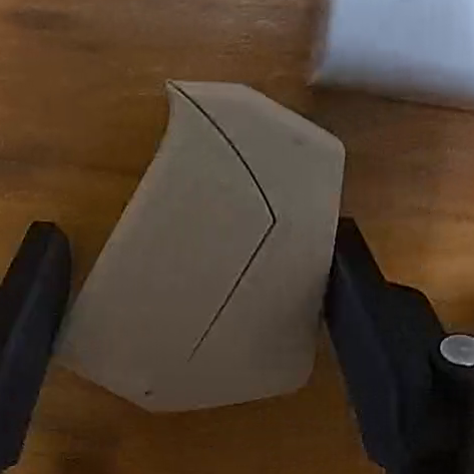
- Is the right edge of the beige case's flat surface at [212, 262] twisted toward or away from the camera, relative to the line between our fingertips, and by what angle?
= 0°
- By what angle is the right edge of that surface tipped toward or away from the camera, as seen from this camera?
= away by 3°
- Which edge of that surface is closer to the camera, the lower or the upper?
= upper
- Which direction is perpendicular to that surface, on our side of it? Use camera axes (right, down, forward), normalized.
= x=0.09, y=0.24, z=-0.97
